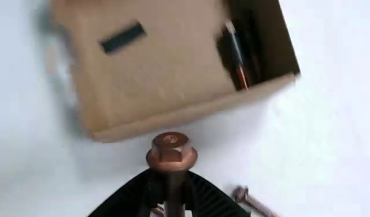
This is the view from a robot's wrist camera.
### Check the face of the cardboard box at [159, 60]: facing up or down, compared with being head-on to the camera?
Up.

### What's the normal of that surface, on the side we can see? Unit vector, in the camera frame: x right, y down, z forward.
[0.05, -0.24, -0.97]

